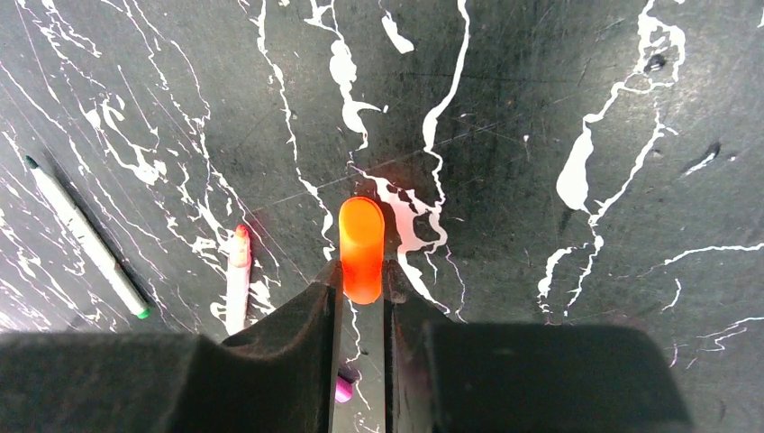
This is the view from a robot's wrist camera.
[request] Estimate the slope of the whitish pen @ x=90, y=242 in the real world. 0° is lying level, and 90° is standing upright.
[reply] 1 degree
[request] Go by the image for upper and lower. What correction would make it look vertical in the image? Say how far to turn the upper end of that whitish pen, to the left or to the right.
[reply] Turn it right by 36 degrees
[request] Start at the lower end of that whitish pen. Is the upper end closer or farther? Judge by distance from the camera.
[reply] Closer
